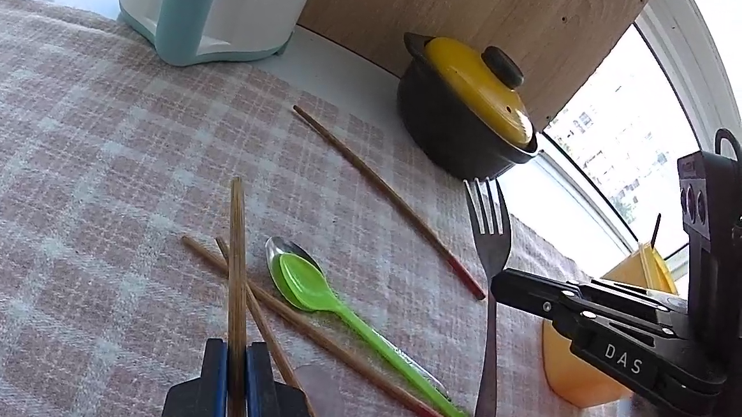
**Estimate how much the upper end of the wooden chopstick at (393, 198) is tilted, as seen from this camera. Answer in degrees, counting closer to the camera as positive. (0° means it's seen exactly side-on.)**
6

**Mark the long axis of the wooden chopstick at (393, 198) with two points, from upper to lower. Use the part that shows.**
(293, 106) and (484, 298)

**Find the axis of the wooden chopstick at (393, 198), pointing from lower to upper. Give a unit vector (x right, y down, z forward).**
x=-0.72, y=-0.70, z=-0.06

